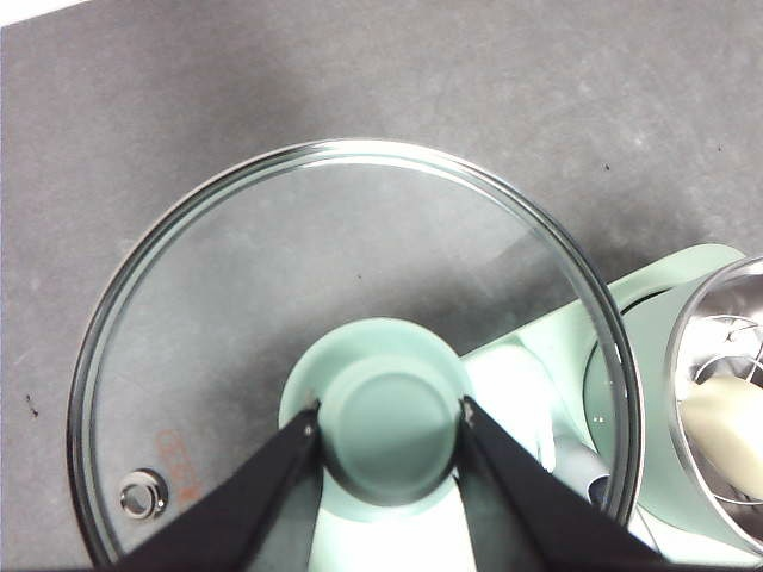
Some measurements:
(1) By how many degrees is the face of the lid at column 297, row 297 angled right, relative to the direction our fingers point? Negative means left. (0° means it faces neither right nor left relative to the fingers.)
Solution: 8
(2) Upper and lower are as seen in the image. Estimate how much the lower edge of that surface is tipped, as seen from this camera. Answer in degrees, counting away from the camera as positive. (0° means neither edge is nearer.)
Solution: -11
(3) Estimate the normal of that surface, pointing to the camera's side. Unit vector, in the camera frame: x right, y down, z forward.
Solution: [0.10, -0.21, -0.97]
